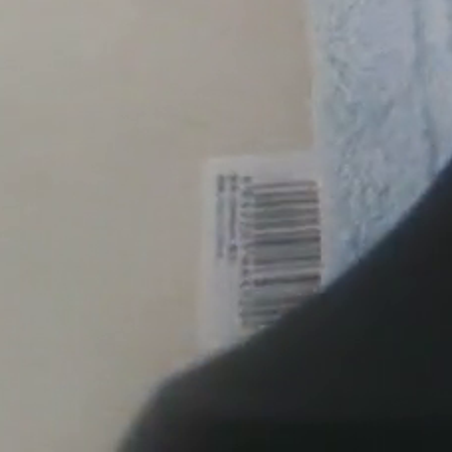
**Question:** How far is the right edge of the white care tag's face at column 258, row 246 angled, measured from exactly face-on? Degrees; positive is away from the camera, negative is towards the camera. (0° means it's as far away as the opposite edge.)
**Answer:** -22

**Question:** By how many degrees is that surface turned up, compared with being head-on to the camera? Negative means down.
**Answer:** -7

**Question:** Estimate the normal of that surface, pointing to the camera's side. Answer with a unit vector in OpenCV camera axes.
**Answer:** x=-0.40, y=0.10, z=-0.91

